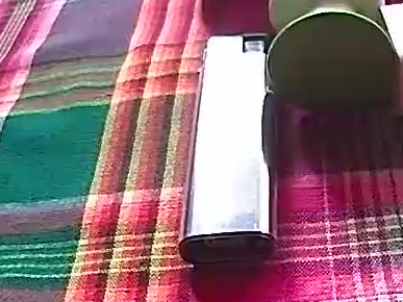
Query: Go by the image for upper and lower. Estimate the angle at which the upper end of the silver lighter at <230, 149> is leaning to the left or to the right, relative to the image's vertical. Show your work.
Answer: Ends: upper <241, 34>; lower <223, 265>
Result: 4 deg to the right
